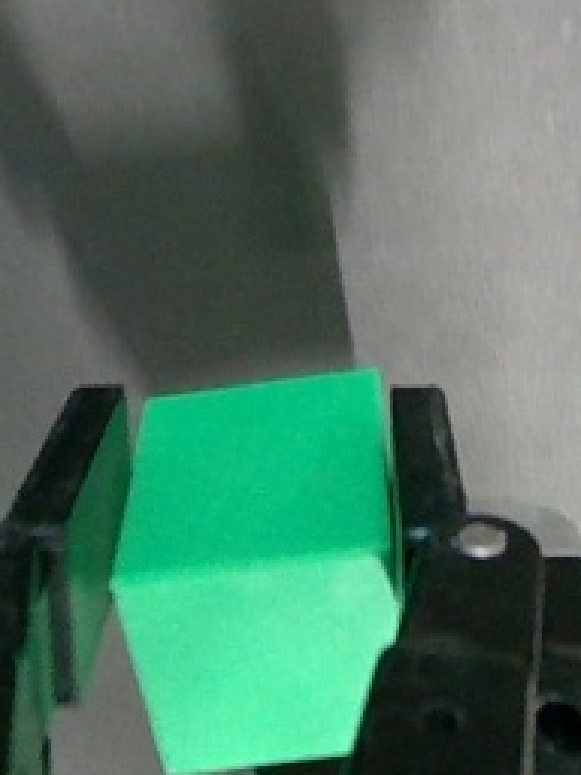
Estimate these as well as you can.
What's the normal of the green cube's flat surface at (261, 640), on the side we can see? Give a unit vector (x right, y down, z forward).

x=0.01, y=0.60, z=-0.80

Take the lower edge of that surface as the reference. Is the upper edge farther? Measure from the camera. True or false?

false

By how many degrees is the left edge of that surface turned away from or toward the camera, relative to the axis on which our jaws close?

toward the camera by 2°

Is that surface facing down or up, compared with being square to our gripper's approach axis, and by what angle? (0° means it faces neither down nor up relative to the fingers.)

down by 16°

